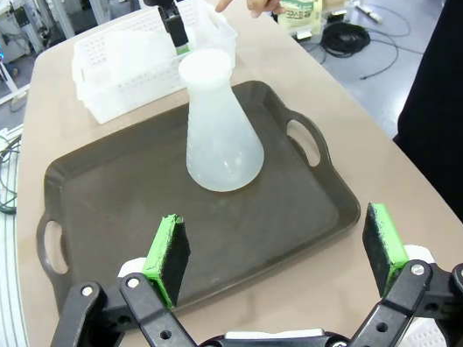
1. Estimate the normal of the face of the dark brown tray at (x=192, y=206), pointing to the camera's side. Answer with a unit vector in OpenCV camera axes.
x=-0.14, y=-0.54, z=-0.83
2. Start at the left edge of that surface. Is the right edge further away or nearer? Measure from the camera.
Nearer
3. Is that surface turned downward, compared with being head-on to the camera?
No
